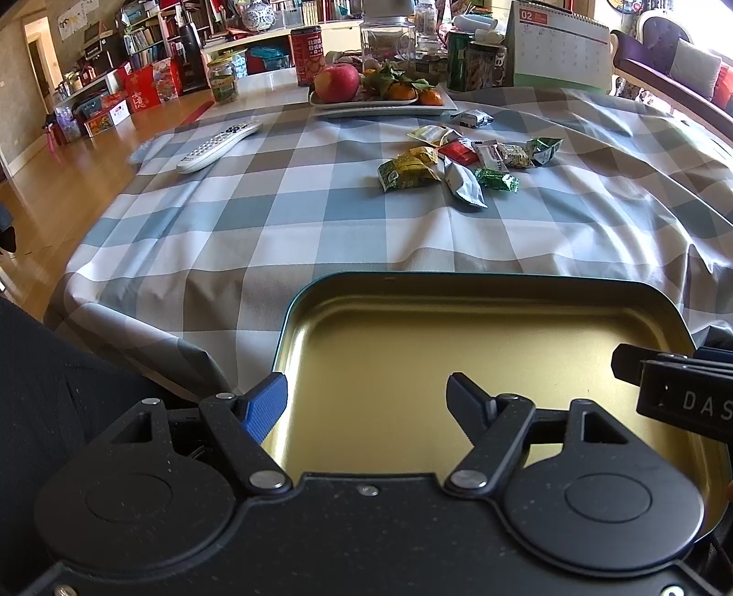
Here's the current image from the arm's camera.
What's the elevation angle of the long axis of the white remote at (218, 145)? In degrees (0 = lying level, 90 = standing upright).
1 deg
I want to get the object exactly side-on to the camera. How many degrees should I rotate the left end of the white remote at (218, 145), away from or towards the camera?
Turn it 37 deg away from the camera
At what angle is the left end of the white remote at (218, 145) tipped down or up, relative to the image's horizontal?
33 deg down
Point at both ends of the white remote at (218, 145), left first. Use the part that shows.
(178, 173) and (259, 120)
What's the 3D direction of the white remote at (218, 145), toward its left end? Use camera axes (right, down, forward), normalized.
[-0.42, 0.70, -0.58]
